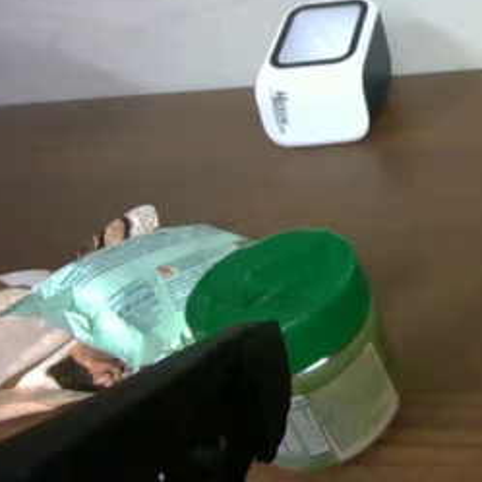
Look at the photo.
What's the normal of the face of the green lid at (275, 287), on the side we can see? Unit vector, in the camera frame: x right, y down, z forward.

(-0.33, -0.78, -0.54)

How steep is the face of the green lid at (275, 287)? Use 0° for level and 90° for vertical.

2°

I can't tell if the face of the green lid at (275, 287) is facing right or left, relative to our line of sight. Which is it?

left

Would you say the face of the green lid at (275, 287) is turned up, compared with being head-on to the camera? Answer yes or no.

yes

